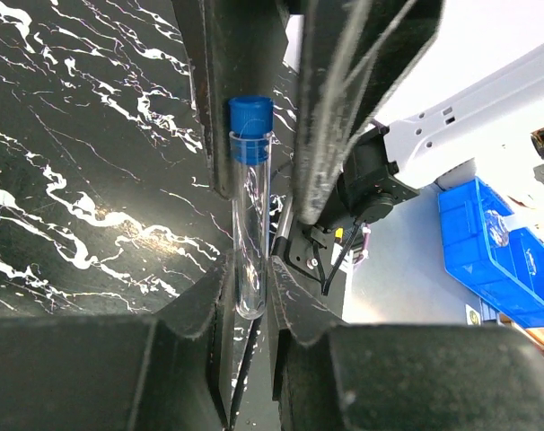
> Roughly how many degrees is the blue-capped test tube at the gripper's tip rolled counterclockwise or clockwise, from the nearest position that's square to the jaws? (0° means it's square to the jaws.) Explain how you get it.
Ends: upper <251, 96>; lower <251, 319>
Axis, lower to upper (right, down, forward): (0.03, -0.87, -0.50)
Fingers: (-0.02, -0.76, 0.66)
Result: 0 degrees
